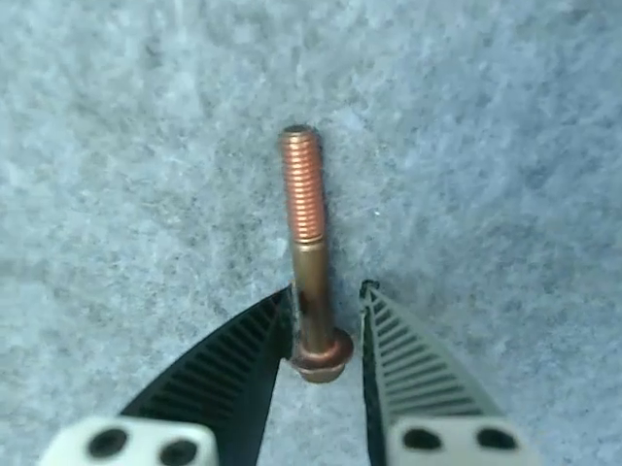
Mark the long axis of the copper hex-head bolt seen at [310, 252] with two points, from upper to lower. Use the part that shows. [295, 125] and [325, 382]
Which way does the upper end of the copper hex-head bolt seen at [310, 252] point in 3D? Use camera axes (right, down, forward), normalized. (-0.10, -0.91, -0.41)
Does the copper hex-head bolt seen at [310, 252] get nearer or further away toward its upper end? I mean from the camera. nearer
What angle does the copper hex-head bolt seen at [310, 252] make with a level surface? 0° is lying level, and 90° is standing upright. 7°
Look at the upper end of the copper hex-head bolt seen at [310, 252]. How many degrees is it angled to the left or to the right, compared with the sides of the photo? to the left by 7°
